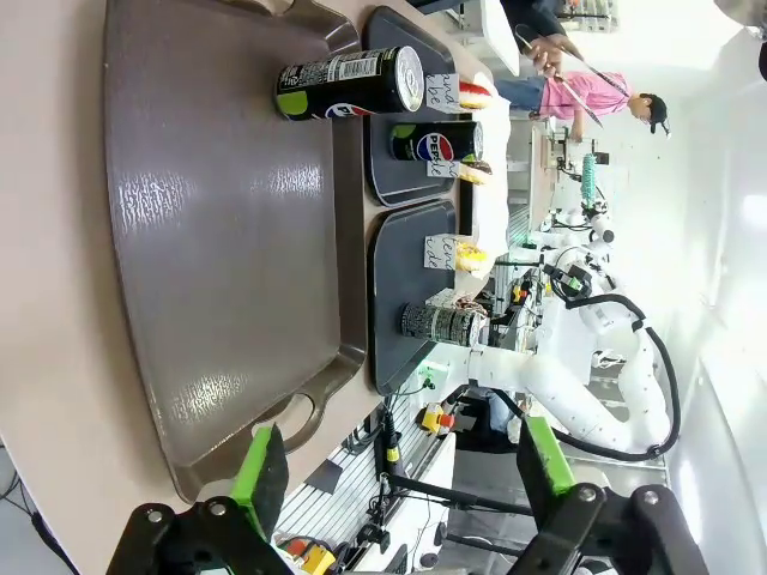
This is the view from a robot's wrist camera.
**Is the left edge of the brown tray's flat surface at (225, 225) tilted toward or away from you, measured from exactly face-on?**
Toward

